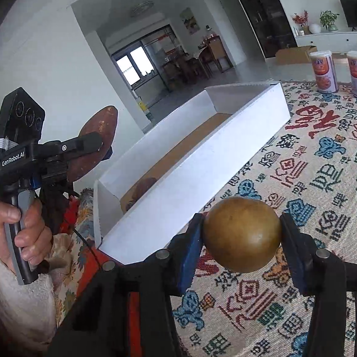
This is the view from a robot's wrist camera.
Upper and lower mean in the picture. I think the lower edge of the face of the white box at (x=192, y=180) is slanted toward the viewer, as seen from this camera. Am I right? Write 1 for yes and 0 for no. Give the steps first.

Normal (right, down, forward): [0.38, 0.32, -0.87]
Result: 0

